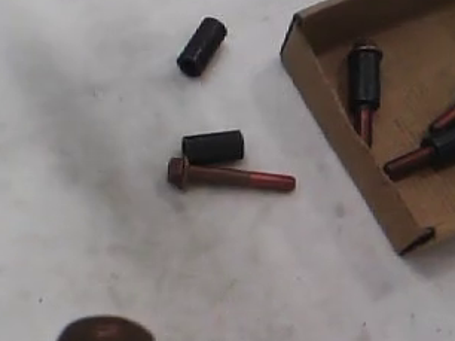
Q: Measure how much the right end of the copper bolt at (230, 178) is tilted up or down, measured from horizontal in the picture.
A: Down by 5°.
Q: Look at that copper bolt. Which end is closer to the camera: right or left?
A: The left end.
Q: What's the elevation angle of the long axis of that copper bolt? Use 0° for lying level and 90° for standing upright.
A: 3°.
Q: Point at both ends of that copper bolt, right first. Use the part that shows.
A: (295, 183) and (167, 173)
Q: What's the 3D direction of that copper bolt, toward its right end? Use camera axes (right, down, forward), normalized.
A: [0.98, 0.09, 0.20]
